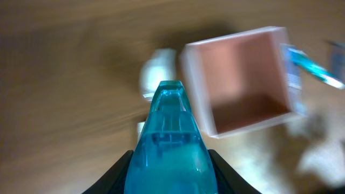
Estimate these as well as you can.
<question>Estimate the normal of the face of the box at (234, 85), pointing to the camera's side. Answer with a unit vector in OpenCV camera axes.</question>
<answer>[0.09, 0.00, -1.00]</answer>
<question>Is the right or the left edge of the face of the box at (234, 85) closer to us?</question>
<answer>Left.</answer>
